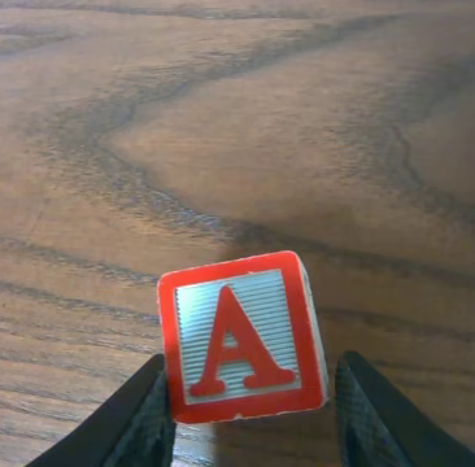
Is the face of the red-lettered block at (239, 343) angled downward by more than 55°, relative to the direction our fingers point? No
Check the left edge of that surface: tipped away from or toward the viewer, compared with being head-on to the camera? Away from the viewer
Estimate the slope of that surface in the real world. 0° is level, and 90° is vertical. 2°
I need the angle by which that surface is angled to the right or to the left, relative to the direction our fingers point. To the left by 10°
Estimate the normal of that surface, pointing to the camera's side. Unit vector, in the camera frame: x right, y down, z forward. x=-0.18, y=-0.21, z=-0.96
